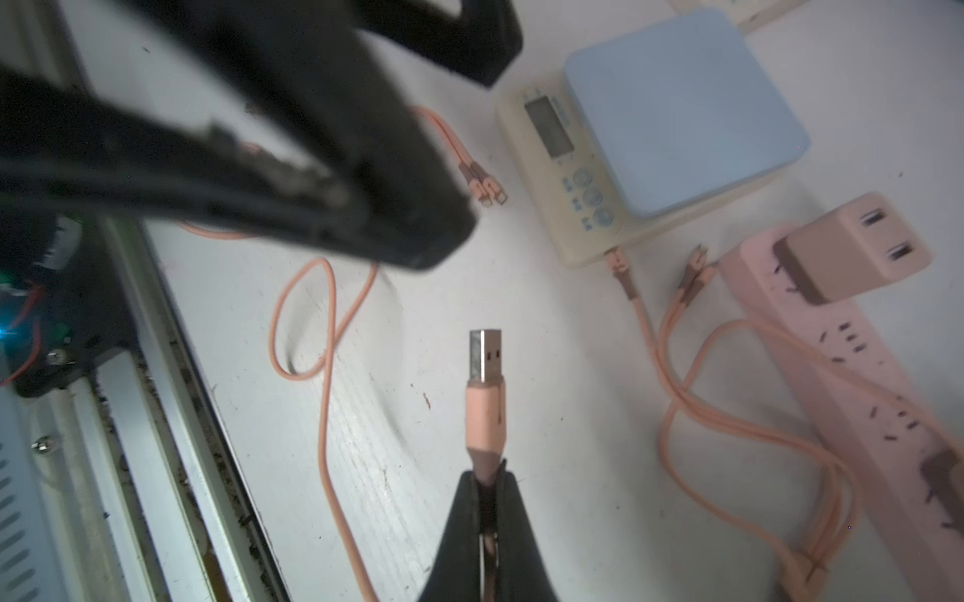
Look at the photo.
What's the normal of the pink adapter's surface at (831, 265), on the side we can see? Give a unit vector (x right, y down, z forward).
x=-0.91, y=0.41, z=-0.06

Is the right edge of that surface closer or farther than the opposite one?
closer

